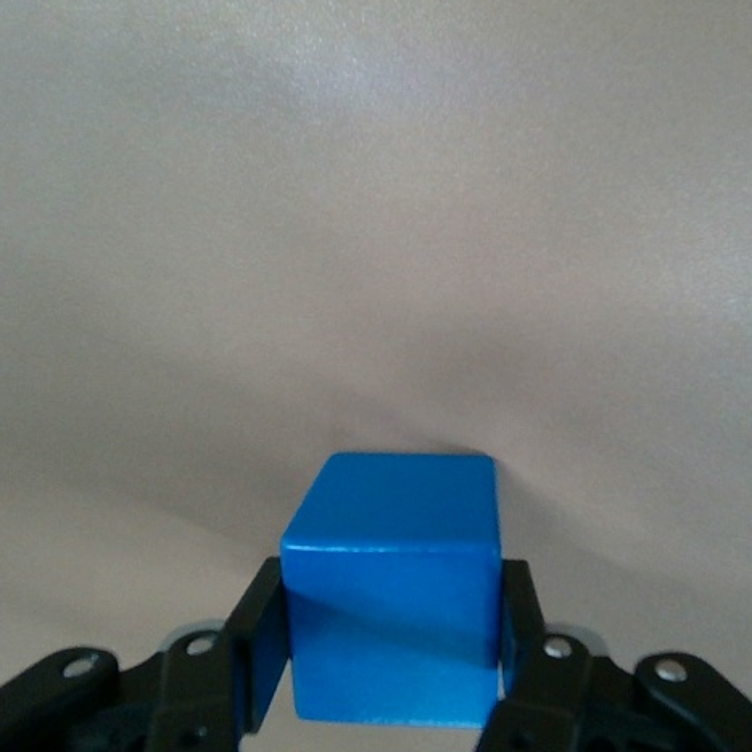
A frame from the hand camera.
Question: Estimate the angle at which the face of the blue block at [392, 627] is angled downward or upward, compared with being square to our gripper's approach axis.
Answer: Down by 6°

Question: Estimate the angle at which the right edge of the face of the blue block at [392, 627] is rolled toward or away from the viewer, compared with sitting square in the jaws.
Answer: Toward by 1°

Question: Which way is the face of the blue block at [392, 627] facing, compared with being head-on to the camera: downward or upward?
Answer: Down

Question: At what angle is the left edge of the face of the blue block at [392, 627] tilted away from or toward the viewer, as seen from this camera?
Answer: Away by 6°

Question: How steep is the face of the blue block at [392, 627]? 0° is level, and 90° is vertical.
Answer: 4°

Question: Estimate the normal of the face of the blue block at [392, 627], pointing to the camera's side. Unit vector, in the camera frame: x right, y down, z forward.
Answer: [-0.11, 0.24, -0.97]

